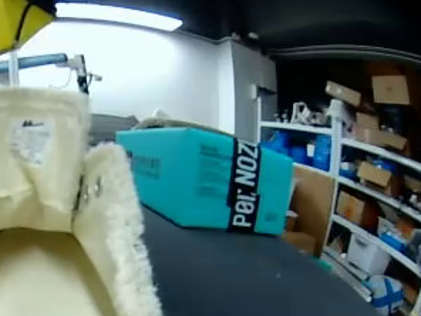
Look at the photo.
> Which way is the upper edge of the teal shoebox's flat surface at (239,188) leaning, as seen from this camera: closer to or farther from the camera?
Closer to the camera
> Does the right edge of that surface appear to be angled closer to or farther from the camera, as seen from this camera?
Farther from the camera
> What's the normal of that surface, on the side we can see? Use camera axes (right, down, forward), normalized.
[0.55, 0.08, -0.83]
